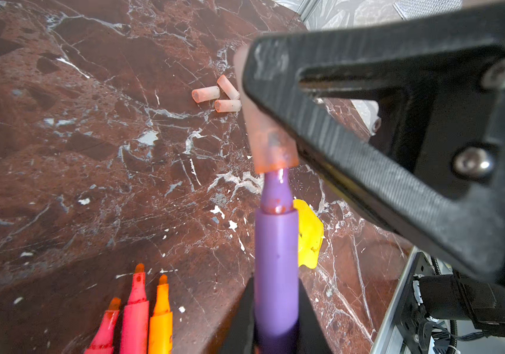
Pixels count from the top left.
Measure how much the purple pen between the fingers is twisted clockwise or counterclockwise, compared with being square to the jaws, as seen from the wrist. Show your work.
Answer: Ends: upper 272,168; lower 281,353
Axis, lower to upper (right, down, forward): [-0.06, -1.00, -0.05]
Fingers: [0.10, -0.45, 0.89]
Result: 3 degrees counterclockwise
